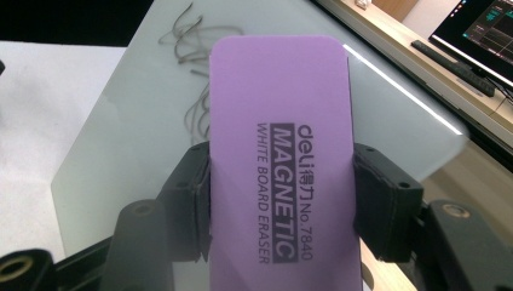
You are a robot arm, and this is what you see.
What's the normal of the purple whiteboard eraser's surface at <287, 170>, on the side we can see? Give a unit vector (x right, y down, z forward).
x=-0.03, y=-0.09, z=-1.00
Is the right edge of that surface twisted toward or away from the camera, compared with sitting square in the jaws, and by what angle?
toward the camera by 2 deg
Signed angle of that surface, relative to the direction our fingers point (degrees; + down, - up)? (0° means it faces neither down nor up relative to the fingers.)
-23
